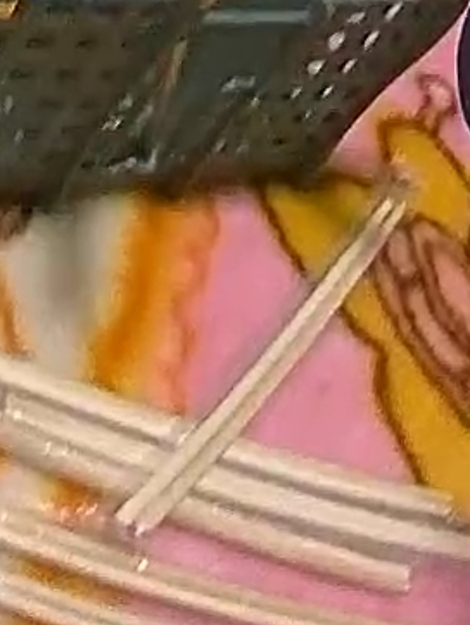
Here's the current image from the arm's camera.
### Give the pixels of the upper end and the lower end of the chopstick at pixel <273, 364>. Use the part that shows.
<407, 188> and <125, 528>

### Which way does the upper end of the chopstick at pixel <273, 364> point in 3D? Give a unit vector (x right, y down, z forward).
x=0.47, y=-0.54, z=0.70

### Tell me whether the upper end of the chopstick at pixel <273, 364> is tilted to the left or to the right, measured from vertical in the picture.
right

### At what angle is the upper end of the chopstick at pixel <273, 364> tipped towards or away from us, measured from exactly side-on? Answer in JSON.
{"direction": "away", "degrees": 46}

